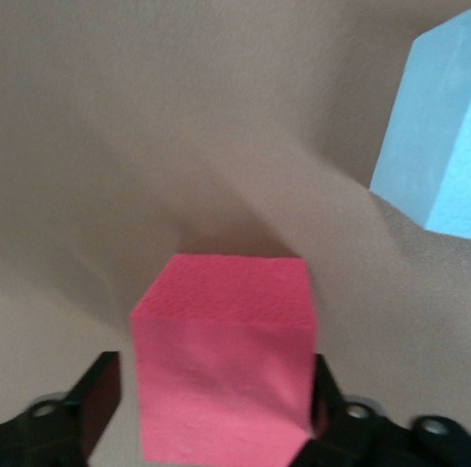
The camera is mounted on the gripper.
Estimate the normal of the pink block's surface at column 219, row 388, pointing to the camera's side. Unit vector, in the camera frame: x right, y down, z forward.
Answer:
[-0.08, 0.29, -0.95]
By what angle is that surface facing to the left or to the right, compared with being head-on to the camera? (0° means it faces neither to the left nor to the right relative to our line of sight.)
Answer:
9° to the left
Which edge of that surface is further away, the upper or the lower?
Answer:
the lower edge
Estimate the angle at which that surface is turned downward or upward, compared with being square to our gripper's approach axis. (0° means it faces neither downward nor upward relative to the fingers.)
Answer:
12° downward
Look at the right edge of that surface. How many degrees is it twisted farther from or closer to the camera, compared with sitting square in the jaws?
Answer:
5° closer to the camera
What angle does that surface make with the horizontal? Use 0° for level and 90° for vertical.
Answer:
1°
